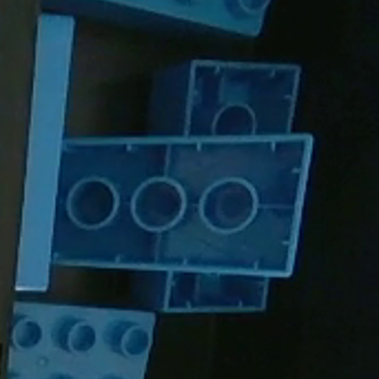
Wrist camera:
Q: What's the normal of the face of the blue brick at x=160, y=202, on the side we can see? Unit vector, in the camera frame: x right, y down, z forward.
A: [-0.04, 0.08, -1.00]
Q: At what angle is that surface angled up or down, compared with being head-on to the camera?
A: down by 5 degrees
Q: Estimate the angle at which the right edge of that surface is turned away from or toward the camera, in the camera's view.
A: toward the camera by 4 degrees
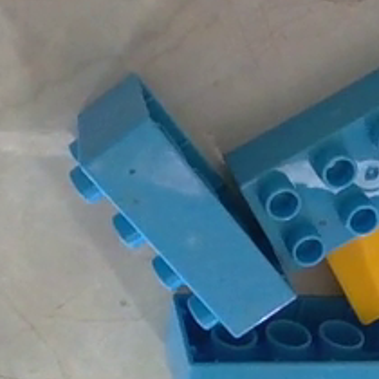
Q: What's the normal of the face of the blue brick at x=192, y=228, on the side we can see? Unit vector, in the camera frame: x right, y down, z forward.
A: [0.17, 0.45, -0.88]
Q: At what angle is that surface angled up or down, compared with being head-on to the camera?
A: down by 30 degrees
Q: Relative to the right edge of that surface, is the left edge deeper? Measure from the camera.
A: no
